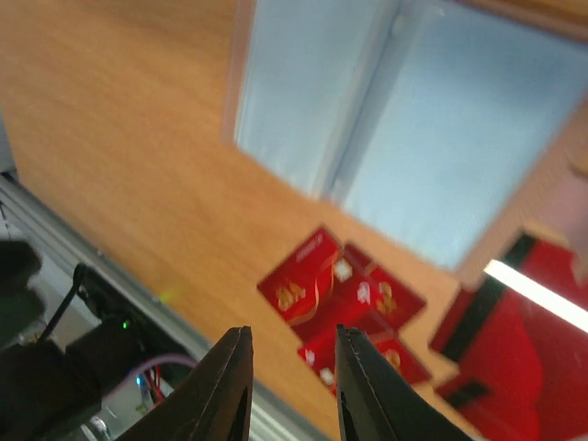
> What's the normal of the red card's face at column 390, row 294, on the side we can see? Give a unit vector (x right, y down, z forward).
(-0.55, 0.40, -0.74)
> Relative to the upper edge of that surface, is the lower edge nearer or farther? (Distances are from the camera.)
farther
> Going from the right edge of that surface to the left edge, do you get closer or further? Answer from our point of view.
further
